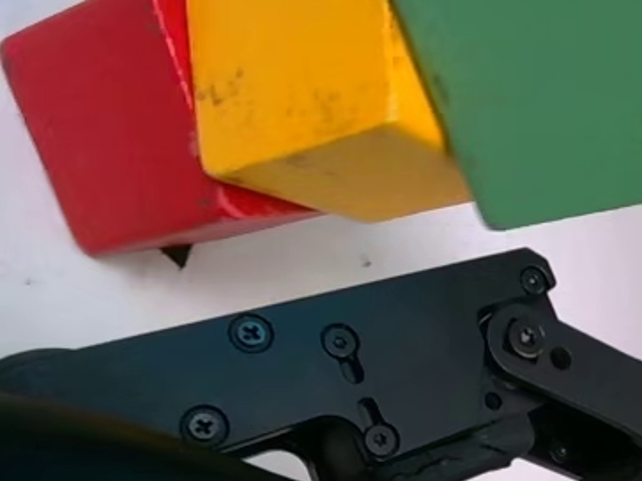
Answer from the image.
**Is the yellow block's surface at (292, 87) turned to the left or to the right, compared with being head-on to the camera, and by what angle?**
44° left

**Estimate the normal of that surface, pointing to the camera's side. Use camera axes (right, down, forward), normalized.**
x=-0.67, y=-0.06, z=-0.74

